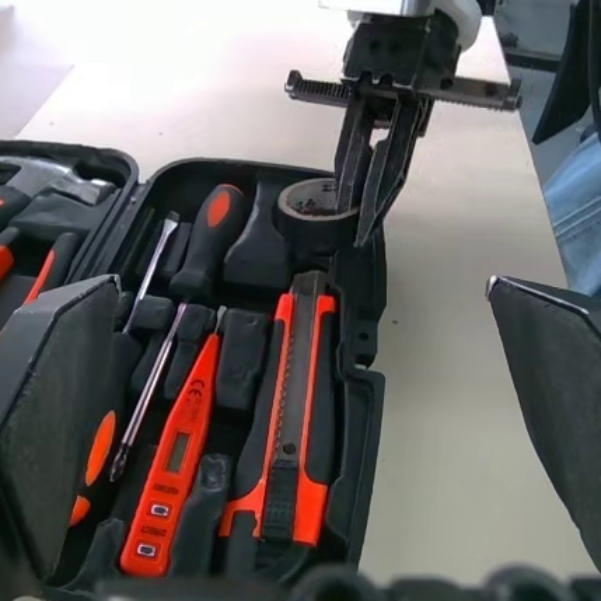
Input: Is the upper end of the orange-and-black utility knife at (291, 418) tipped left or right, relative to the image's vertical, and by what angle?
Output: 8 deg right
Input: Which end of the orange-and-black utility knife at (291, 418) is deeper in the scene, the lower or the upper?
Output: upper
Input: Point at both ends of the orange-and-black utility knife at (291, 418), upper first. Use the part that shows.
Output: (312, 271) and (268, 584)
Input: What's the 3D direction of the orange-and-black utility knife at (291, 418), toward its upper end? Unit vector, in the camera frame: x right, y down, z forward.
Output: x=0.11, y=-0.75, z=0.65
